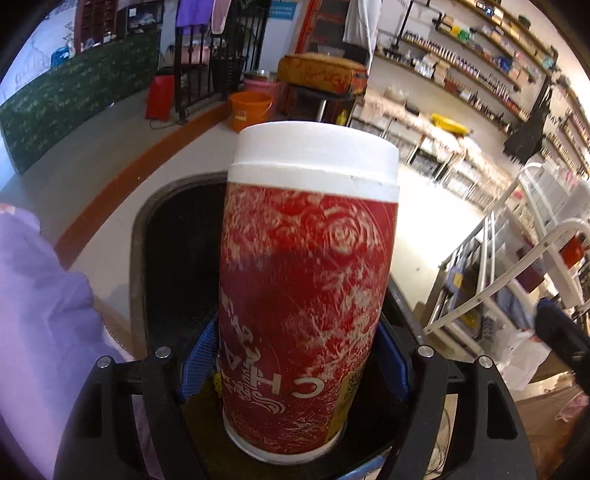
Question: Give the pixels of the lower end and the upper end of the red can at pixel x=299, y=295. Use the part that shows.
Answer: x=274, y=463 and x=321, y=123

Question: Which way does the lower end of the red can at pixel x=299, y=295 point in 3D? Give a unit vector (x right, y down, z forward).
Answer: (-0.12, 0.98, 0.15)

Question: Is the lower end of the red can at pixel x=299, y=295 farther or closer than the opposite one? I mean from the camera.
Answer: farther

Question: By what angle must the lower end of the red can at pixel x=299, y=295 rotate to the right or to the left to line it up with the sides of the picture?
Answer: turn it right by 8°

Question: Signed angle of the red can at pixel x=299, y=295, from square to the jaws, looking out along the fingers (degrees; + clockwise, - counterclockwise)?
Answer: 7

